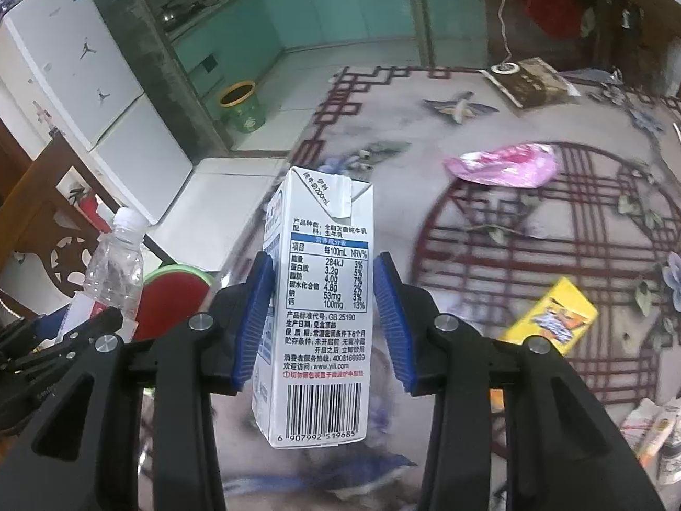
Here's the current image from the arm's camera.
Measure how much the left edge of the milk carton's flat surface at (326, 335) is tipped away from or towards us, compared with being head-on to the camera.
Towards by 21°.
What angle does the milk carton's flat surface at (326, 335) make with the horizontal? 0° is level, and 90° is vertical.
41°.
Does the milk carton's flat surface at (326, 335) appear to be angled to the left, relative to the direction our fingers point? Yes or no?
No.
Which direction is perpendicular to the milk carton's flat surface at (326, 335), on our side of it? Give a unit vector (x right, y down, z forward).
x=0.40, y=-0.17, z=-0.90
